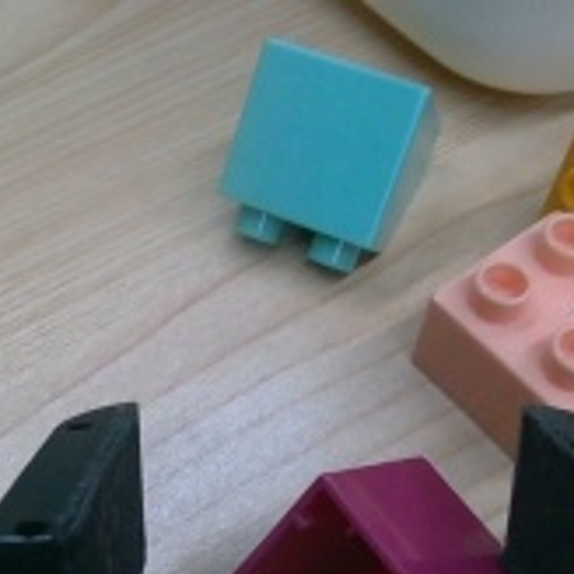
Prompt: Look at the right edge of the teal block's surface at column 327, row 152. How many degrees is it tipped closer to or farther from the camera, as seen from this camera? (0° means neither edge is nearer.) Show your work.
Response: Normal (right, down, forward): (-0.24, 0.00, -0.97)
Result: Closer to the camera by 11°.

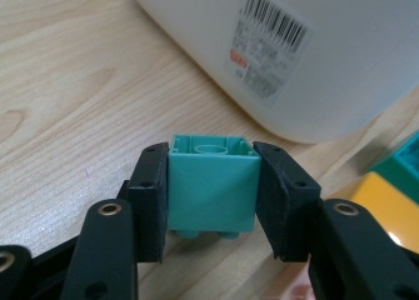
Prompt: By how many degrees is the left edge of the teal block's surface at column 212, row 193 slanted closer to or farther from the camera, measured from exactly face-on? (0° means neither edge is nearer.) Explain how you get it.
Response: Normal (right, down, forward): (0.10, 0.14, -0.99)
Result: Closer to the camera by 6°.

